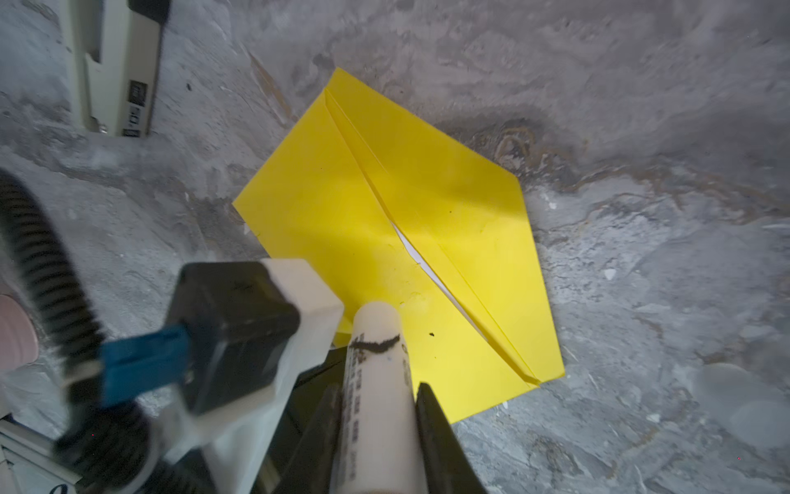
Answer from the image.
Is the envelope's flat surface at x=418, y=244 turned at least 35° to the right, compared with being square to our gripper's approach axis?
no

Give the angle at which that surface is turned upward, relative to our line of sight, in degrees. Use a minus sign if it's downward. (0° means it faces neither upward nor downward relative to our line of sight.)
-14

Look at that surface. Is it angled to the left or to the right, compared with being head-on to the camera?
left

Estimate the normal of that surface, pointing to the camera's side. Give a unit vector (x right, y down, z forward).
[-0.24, 0.24, -0.94]

